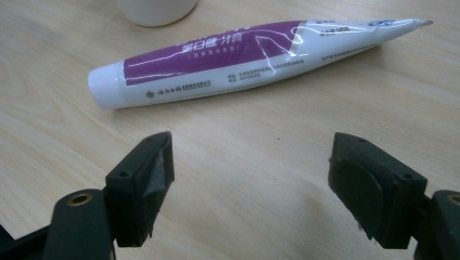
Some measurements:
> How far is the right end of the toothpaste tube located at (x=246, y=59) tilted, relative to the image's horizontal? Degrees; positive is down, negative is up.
-12
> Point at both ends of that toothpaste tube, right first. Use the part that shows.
(x=431, y=19) and (x=91, y=92)
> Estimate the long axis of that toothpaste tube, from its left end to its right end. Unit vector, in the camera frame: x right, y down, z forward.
[0.98, -0.20, -0.04]
